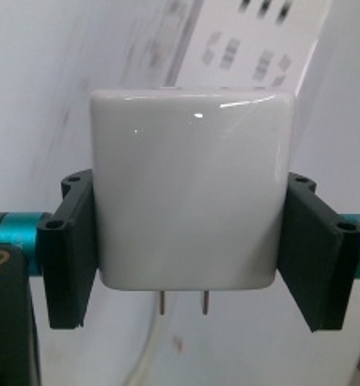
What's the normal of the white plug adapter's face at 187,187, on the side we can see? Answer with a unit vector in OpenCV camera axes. x=0.05, y=0.27, z=-0.96
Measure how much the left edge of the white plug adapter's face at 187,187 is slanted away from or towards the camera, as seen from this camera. Towards by 4 degrees
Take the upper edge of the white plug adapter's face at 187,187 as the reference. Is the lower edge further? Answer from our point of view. Yes
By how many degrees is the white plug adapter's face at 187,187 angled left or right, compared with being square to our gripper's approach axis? Left by 1 degree
